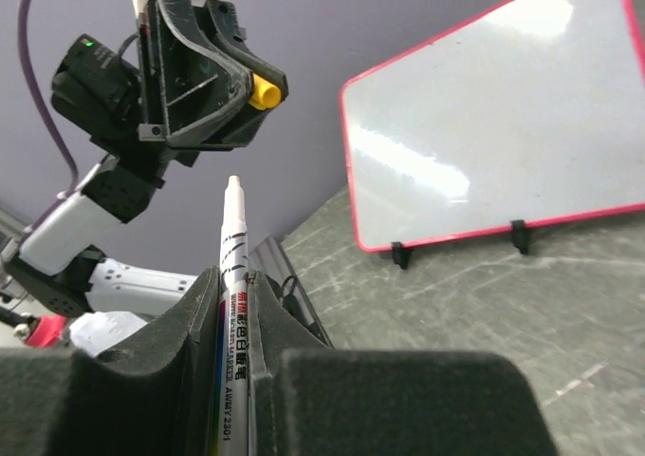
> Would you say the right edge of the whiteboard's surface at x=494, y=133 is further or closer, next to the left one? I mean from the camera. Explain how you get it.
Normal (right, down, forward): (-0.60, -0.09, -0.80)
Result: Closer
